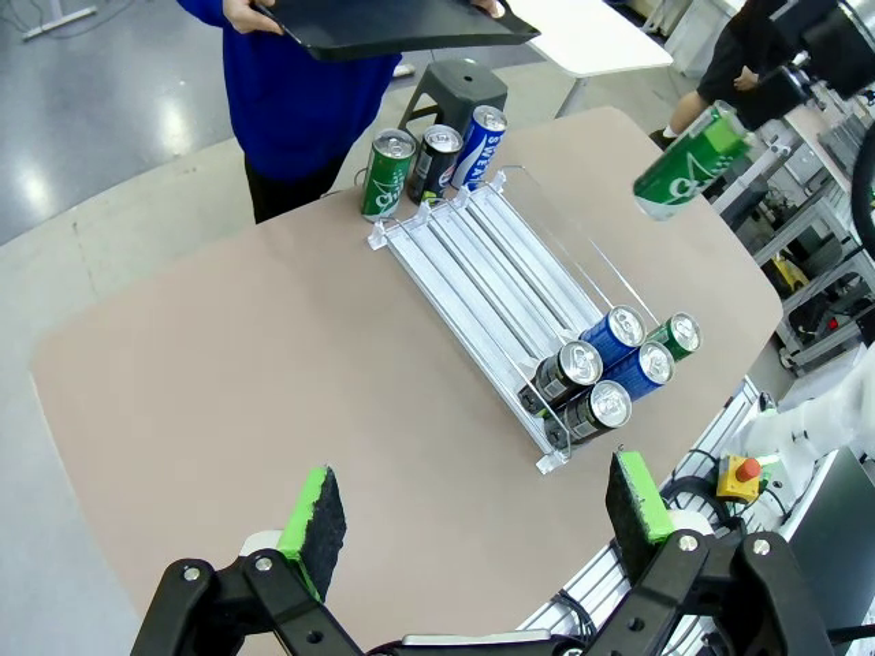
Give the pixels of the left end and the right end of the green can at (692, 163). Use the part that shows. (640, 206) and (742, 120)
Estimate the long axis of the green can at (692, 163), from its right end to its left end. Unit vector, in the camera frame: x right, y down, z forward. x=-0.24, y=0.27, z=0.93
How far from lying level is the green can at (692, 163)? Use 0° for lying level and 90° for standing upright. 81 deg
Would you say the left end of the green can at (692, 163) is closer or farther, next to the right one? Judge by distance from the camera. farther
